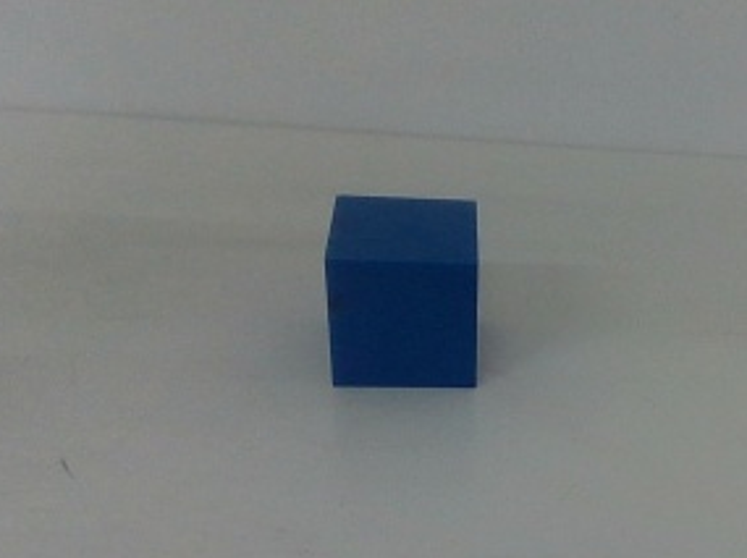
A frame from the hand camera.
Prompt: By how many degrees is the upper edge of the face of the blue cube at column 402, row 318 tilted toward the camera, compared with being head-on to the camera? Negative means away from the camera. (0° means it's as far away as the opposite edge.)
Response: 31

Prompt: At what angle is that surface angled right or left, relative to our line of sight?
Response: left by 3 degrees

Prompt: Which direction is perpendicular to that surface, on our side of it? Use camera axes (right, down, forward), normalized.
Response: (-0.07, 0.49, -0.87)

